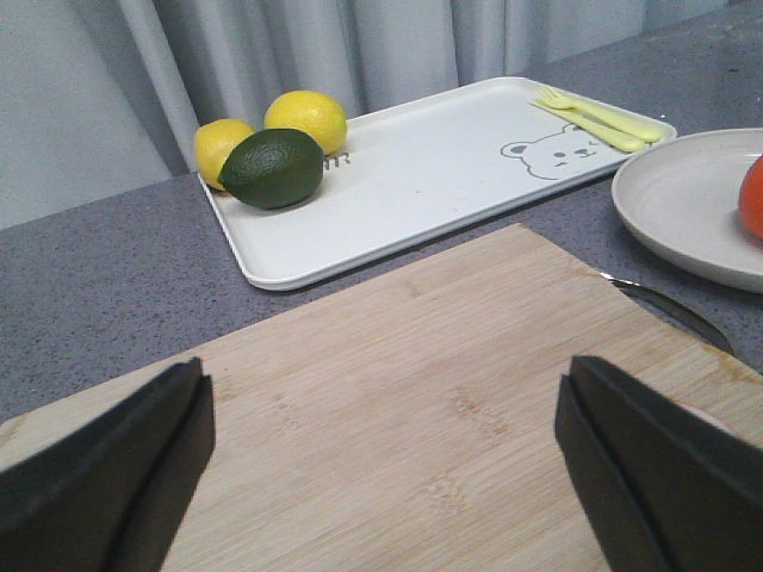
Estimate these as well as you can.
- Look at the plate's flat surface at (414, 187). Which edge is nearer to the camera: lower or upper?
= Lower
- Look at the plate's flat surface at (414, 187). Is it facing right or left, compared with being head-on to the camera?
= Left
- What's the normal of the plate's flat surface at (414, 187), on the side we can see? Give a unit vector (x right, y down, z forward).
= x=-0.13, y=-0.80, z=-0.58
